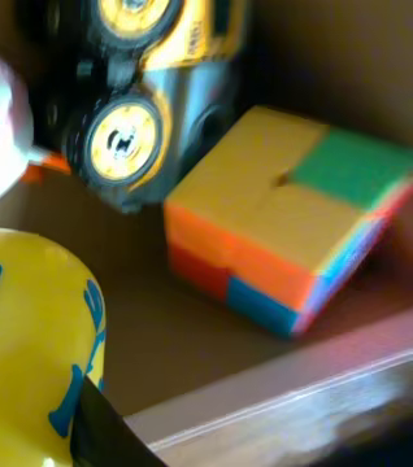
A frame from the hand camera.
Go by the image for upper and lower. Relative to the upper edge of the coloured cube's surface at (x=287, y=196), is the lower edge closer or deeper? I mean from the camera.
Closer.
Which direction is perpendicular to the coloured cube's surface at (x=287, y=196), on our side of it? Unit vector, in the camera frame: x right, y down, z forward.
(0.00, -0.40, -0.92)
